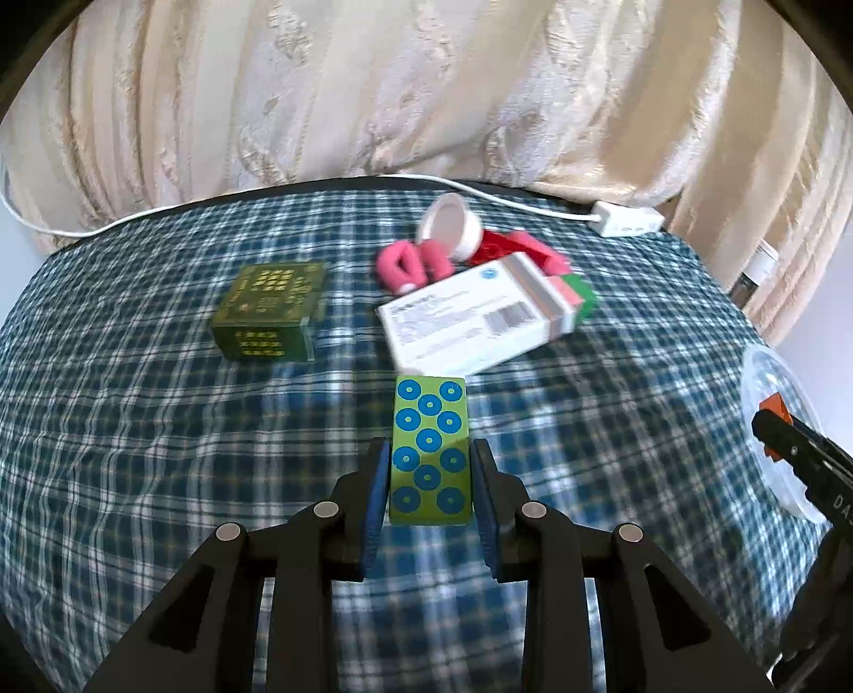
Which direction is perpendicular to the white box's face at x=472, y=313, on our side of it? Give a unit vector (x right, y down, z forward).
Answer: [-0.25, -0.59, -0.77]
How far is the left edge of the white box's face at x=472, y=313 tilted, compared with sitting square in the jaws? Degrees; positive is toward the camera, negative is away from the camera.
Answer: -15
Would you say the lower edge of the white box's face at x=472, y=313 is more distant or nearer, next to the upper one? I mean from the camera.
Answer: Nearer
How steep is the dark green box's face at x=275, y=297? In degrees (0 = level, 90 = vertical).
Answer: 2 degrees
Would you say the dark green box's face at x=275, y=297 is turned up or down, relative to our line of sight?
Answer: Up
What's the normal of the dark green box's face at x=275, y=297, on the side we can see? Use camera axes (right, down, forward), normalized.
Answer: [0.08, -0.68, -0.73]
